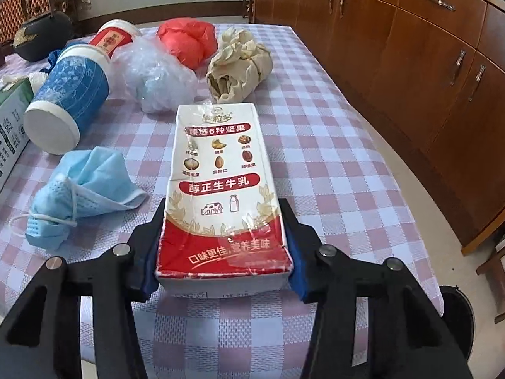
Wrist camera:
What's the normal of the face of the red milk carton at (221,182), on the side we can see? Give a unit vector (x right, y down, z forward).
x=0.06, y=-0.57, z=-0.82
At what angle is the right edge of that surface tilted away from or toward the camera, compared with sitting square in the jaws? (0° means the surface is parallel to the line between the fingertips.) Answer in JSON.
{"direction": "toward", "degrees": 2}
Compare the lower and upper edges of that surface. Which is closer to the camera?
Lower
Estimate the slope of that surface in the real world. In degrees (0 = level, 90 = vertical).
3°
